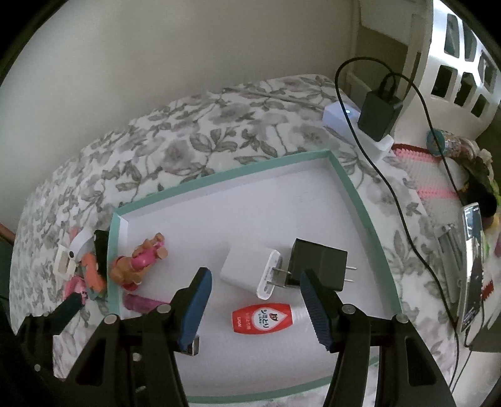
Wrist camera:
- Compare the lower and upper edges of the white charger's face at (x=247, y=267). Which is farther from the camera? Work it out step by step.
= Normal (right, down, forward): x=-0.19, y=-0.54, z=-0.82
Result: upper
